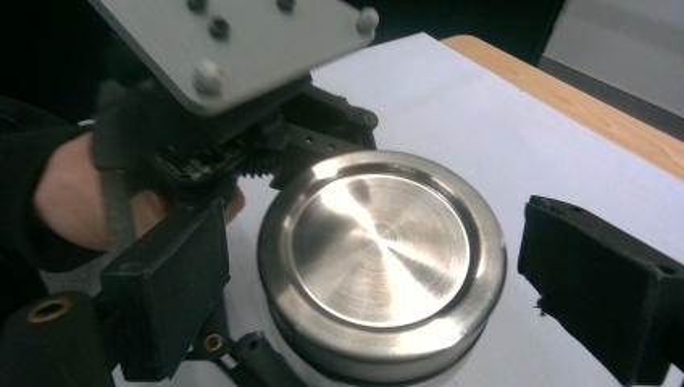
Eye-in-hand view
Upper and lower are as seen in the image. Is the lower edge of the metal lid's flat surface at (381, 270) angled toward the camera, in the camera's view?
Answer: yep
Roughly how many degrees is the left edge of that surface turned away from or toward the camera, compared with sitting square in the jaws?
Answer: 0 degrees
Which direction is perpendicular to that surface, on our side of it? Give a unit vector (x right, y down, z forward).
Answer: x=0.01, y=-0.61, z=-0.79
